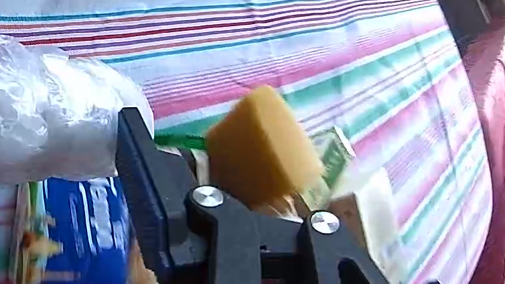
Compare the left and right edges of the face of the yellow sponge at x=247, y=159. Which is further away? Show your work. Normal (right, down, forward): x=-0.61, y=0.41, z=-0.68
Result: The left edge
